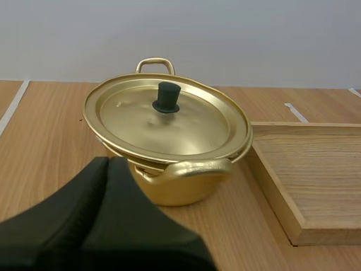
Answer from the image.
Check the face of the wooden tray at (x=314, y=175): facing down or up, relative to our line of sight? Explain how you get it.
Normal (right, down, forward): (0.14, -0.79, -0.60)
Result: Up

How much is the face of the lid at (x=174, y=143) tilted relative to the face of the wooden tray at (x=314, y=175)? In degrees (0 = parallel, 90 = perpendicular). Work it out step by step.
Normal (right, down, forward): (0.17, -0.78, -0.60)
Other normal: (0.14, -0.79, -0.60)
Result: 2°

